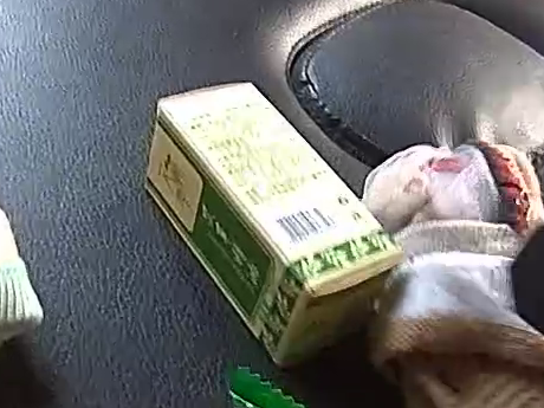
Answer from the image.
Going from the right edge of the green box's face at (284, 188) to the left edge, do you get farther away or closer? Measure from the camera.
closer
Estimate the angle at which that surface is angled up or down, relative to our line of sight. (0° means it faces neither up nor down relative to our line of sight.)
up by 46°
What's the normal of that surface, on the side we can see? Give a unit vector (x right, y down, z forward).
(0.22, -0.68, -0.70)
